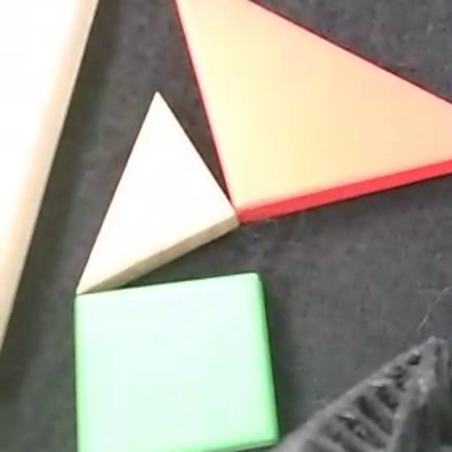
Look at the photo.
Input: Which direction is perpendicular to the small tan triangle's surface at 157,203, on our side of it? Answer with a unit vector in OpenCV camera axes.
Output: x=-0.12, y=-0.36, z=-0.92
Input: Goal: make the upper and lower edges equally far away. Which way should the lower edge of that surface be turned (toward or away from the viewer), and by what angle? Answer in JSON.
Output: {"turn": "away", "degrees": 23}
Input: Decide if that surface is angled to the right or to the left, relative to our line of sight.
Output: left
